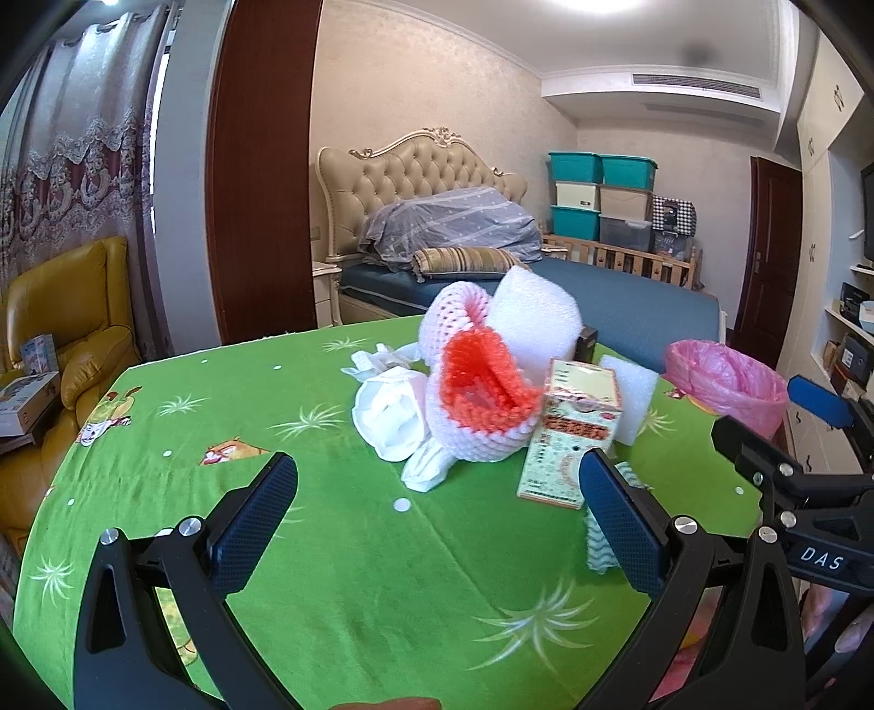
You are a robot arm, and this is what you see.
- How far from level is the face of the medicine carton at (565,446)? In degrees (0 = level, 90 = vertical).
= 88 degrees.
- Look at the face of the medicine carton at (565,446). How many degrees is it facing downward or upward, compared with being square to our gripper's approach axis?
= 13 degrees down.
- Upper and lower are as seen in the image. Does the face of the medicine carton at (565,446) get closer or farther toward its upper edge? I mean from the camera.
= Closer.
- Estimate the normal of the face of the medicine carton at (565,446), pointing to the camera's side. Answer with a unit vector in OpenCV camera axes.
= x=-0.36, y=0.42, z=-0.83
